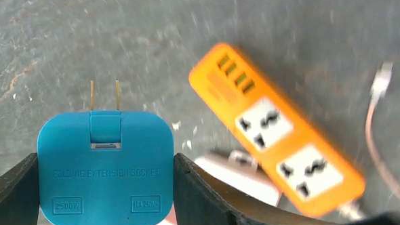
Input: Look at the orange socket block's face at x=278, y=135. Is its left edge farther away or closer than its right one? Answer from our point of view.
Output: farther away
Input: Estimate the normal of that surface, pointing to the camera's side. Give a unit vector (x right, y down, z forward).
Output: [-0.38, 0.09, -0.92]
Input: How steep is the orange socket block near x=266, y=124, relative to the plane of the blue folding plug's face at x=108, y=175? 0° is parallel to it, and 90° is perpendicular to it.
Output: 22°
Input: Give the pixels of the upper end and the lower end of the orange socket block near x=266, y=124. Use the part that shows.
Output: x=204, y=56 and x=340, y=207
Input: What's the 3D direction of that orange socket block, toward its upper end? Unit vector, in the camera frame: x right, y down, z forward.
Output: [-0.62, -0.77, 0.18]
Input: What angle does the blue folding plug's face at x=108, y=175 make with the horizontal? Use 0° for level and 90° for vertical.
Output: 40°
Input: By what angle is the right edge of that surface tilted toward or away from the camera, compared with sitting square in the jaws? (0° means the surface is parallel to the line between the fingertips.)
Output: away from the camera by 1°
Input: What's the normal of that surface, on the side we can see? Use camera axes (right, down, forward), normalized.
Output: [0.31, 0.01, -0.95]
